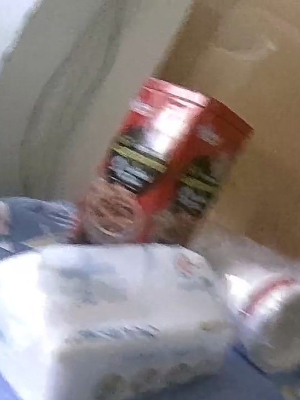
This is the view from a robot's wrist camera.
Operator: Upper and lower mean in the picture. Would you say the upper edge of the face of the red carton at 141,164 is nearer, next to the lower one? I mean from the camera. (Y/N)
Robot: N
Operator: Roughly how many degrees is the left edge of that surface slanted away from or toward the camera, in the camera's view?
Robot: Away from the camera by 38°
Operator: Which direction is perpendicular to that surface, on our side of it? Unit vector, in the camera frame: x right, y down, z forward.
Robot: (-0.58, -0.18, -0.80)
